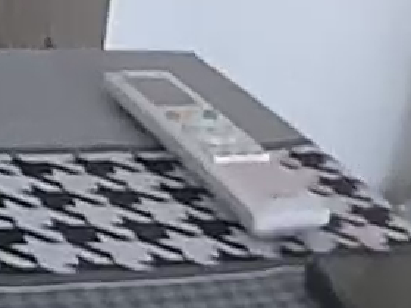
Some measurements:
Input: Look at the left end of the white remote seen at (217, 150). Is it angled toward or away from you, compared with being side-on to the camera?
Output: away from me
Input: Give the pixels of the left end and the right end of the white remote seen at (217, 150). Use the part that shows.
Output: (113, 65) and (316, 240)
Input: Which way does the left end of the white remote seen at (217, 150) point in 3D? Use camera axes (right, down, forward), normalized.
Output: (-0.51, -0.42, 0.75)
